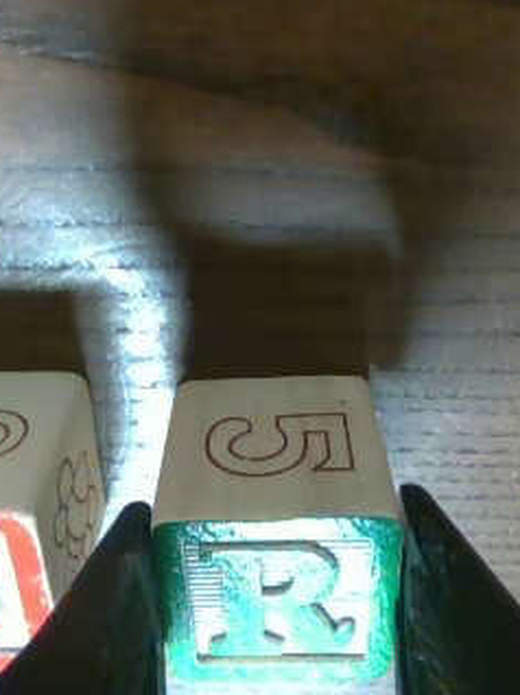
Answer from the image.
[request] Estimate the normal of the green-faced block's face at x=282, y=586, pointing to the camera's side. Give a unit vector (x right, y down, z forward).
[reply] [-0.01, 0.35, -0.94]
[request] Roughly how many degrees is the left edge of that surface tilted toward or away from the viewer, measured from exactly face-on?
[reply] 1 degree toward
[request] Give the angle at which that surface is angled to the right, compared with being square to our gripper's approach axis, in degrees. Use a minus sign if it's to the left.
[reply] 0
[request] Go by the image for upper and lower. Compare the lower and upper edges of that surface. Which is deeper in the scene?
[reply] lower
